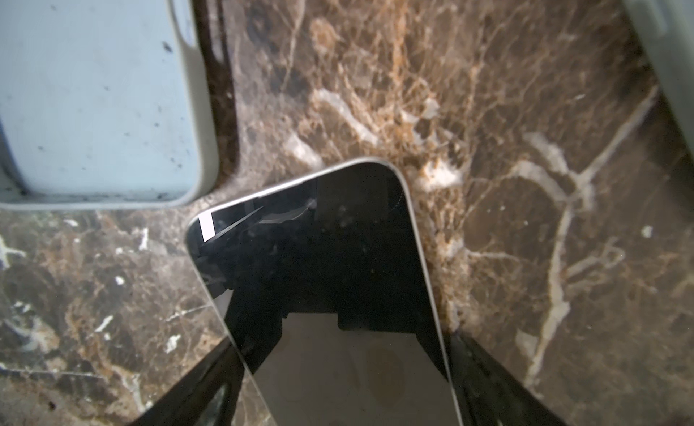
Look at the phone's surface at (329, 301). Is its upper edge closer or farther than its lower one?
Closer
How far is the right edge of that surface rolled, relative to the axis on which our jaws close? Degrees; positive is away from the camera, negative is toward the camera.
-1
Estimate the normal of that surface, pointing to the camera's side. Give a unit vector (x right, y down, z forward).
(-0.01, 0.28, -0.96)
